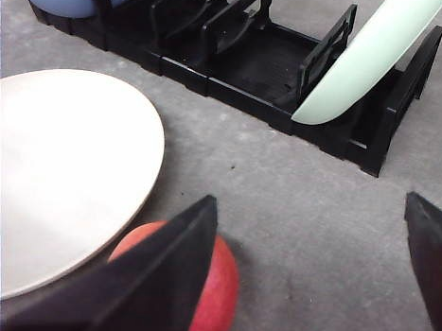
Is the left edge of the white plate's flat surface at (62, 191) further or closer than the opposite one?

further

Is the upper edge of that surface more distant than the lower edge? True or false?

true

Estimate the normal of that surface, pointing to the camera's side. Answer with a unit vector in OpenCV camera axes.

[-0.11, -0.58, -0.80]

